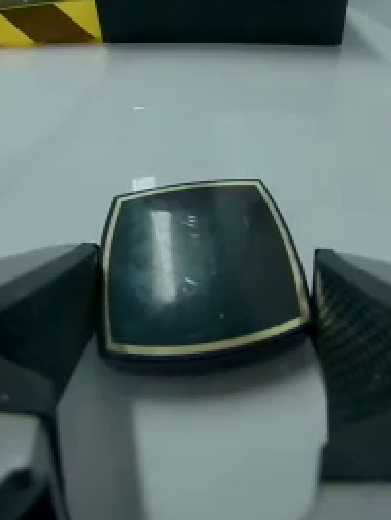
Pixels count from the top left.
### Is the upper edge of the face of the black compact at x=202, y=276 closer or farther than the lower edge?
Farther

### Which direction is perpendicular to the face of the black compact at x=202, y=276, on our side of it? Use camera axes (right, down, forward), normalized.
(-0.05, -0.47, -0.88)

